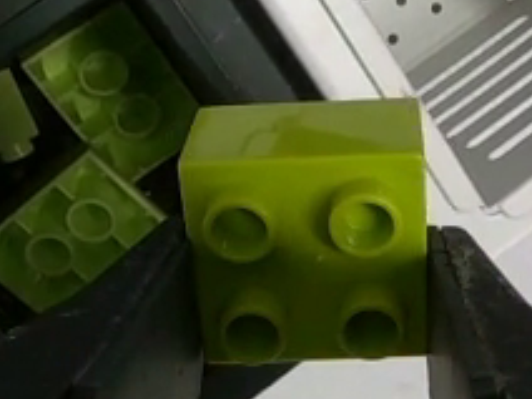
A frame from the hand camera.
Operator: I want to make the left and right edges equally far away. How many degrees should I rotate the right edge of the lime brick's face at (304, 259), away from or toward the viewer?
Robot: turn it 2° away from the viewer
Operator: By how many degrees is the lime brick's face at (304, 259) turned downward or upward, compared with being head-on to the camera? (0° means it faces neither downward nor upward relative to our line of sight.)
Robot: 30° down
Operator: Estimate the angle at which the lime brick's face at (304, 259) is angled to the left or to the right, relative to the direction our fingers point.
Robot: 2° right
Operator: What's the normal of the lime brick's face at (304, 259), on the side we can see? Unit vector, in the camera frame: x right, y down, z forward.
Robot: [-0.07, 0.44, -0.90]
